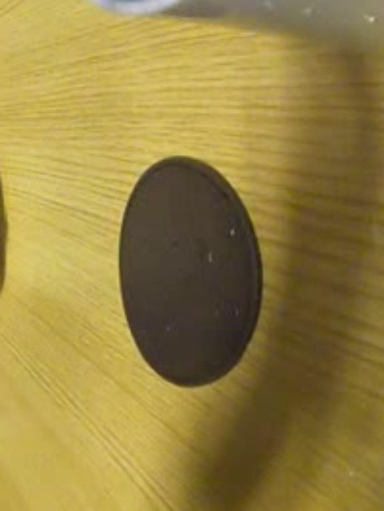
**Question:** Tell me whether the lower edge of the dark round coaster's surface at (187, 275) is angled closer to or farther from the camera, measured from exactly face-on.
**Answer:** Farther from the camera.

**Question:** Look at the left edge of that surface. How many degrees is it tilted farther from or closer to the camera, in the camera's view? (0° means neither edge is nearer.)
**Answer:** 51 degrees farther from the camera.

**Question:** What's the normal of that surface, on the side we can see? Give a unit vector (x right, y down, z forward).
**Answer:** [-0.76, 0.08, -0.64]

